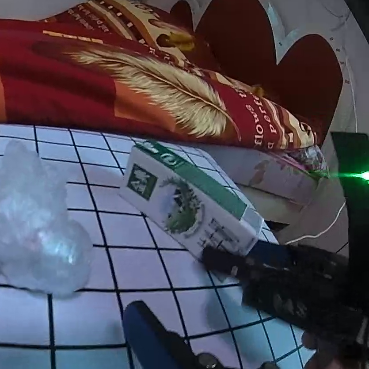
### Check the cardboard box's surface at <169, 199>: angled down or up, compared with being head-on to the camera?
down

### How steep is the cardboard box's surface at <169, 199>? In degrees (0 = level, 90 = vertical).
87 deg

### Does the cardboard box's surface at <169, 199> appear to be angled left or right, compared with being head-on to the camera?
left

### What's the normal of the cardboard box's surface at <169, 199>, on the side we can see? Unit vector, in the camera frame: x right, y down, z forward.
x=-0.38, y=0.20, z=-0.90

